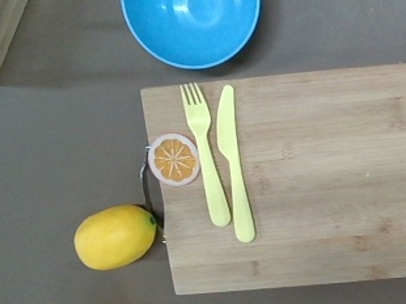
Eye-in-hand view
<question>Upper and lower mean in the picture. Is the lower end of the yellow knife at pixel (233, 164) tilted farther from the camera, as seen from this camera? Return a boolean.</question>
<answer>true</answer>
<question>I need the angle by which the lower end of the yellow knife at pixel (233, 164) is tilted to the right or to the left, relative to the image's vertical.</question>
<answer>10 deg right</answer>
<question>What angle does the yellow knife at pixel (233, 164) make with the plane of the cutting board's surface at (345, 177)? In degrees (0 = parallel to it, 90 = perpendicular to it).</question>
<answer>0 deg</answer>
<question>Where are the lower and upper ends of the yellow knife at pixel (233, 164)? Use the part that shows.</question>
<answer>(248, 242) and (219, 85)</answer>
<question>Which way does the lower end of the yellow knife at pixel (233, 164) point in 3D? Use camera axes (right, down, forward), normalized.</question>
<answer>(0.18, 0.98, 0.11)</answer>
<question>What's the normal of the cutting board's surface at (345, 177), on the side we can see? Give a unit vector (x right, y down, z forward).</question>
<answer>(-0.31, 0.16, -0.94)</answer>
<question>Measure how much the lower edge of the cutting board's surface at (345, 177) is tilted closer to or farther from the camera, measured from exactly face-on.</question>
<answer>12 deg farther</answer>
